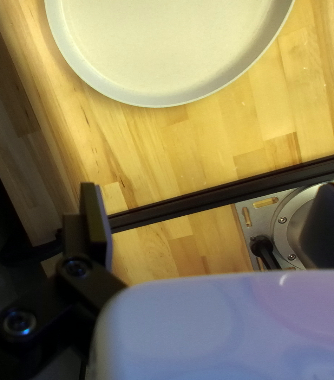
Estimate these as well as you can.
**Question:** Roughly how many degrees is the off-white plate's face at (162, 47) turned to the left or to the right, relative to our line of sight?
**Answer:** 4° to the right

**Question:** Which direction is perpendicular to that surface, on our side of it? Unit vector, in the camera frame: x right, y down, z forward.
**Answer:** [0.08, 0.39, -0.92]

